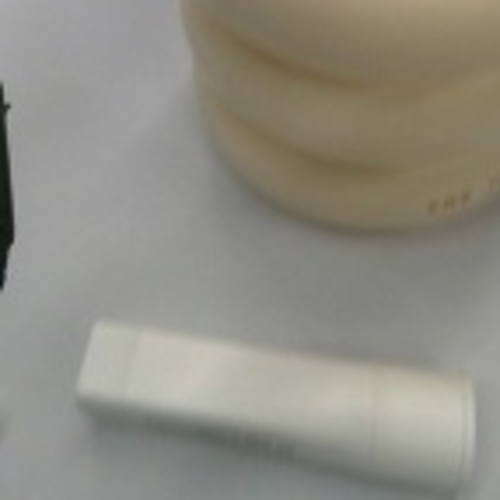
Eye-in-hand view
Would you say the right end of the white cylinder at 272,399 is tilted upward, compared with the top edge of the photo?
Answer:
nope
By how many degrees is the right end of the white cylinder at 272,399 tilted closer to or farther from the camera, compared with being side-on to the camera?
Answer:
closer to the camera by 3°
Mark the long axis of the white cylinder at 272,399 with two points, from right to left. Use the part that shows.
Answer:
475,442 and 83,357
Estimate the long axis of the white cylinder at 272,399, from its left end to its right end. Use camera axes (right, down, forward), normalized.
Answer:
[0.98, 0.17, -0.11]
